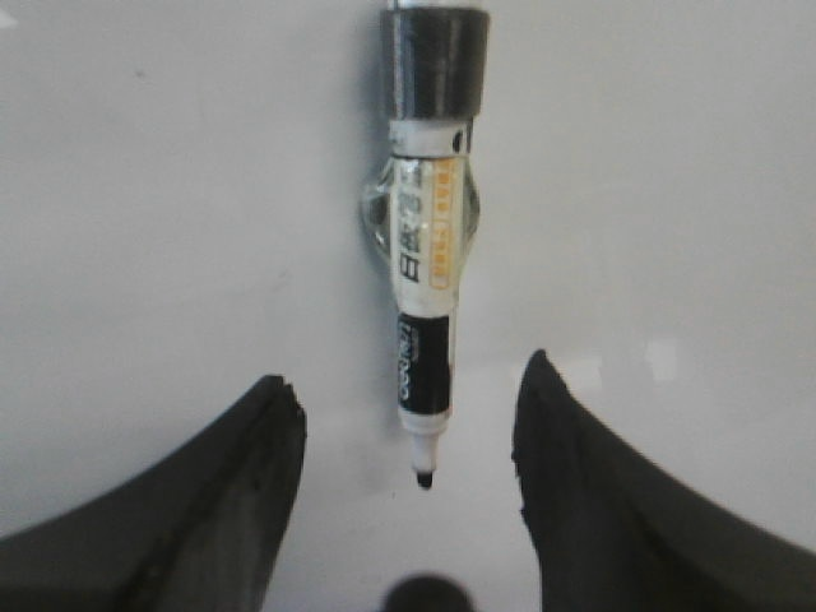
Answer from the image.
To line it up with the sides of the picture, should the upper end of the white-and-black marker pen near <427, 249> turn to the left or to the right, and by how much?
turn it left by 1 degree
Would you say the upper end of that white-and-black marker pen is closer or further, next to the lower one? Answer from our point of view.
closer
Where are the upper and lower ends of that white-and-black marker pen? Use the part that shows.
<431, 0> and <422, 488>
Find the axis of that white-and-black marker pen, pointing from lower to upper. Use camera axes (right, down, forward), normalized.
(0.00, -0.87, -0.49)
